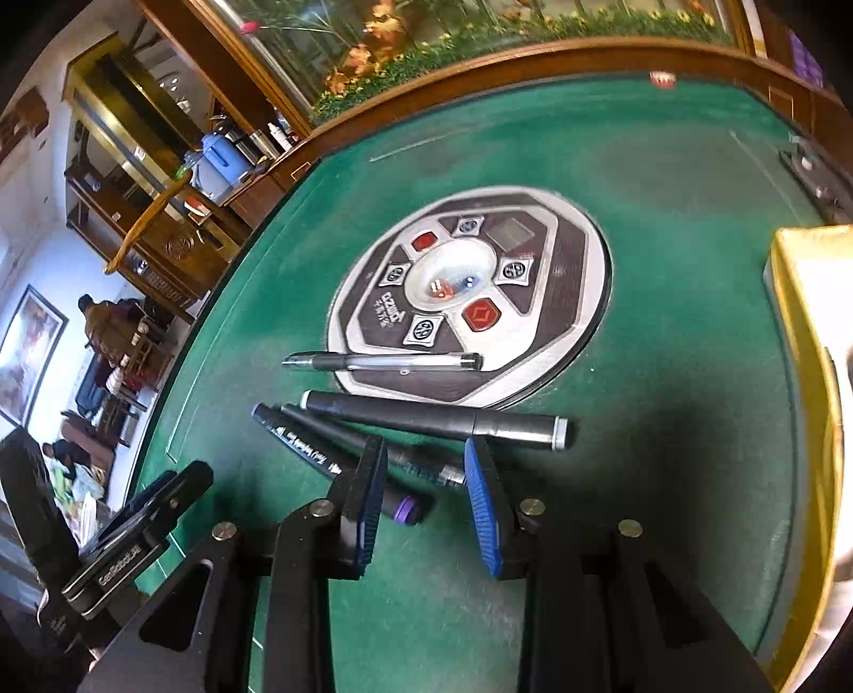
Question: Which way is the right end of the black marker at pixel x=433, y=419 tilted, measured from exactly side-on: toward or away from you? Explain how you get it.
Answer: Ends: right x=567, y=432; left x=300, y=399
Axis, left to right (right, down, forward): [0.86, 0.00, -0.51]
Result: Toward

